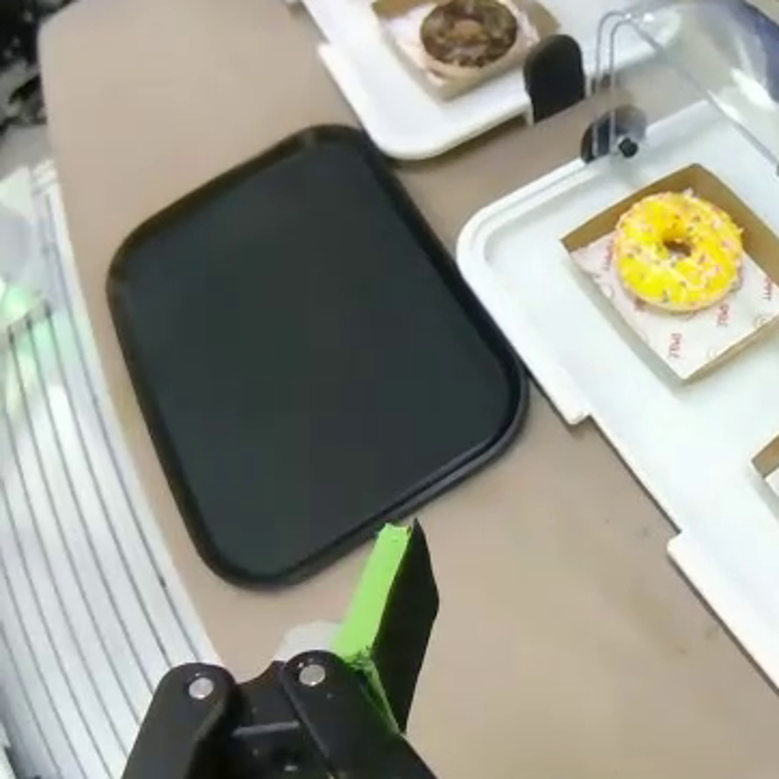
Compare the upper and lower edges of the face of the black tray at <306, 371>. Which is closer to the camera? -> the lower edge
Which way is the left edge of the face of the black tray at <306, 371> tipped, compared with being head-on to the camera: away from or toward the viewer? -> away
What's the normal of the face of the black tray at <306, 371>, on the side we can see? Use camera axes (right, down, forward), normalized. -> x=-0.26, y=-0.40, z=-0.88
